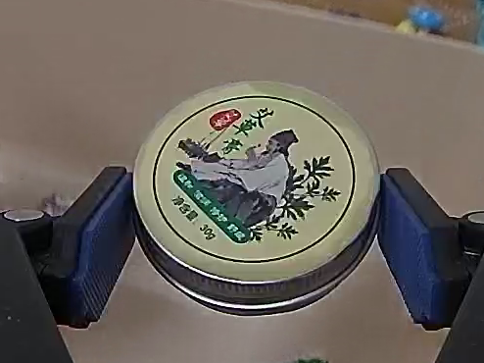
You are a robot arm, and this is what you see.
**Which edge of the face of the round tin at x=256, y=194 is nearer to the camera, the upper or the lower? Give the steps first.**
Normal (right, down, forward): [-0.07, -0.46, -0.88]
Result: lower

